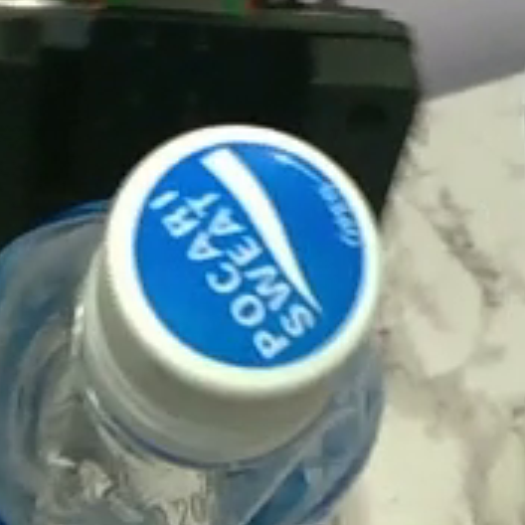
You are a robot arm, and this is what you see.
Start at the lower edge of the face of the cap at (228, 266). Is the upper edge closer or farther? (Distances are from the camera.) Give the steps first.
Normal (right, down, forward): x=0.18, y=-0.24, z=-0.95
Result: Farther.
